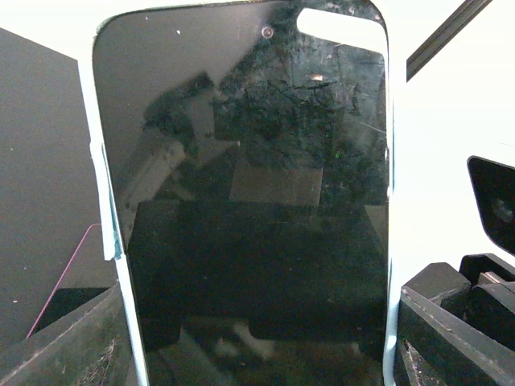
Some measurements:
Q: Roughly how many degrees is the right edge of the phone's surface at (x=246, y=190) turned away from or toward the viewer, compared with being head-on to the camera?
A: Toward the viewer by 7°.
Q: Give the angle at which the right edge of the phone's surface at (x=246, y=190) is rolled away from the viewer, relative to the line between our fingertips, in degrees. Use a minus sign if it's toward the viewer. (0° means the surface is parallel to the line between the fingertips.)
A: -4
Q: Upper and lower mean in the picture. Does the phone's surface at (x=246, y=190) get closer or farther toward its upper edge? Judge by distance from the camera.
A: Closer.
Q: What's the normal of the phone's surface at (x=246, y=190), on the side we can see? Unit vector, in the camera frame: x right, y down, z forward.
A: (-0.08, 0.16, -0.98)
